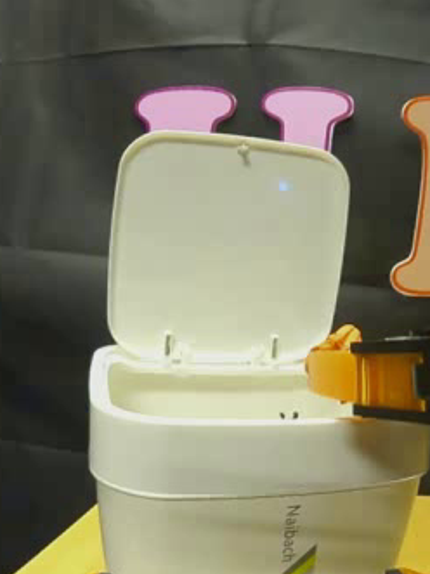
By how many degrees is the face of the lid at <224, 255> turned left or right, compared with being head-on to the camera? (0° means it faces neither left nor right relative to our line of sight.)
right by 13°
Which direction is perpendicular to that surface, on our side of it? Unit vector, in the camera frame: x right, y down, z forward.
(0.20, 0.12, -0.97)
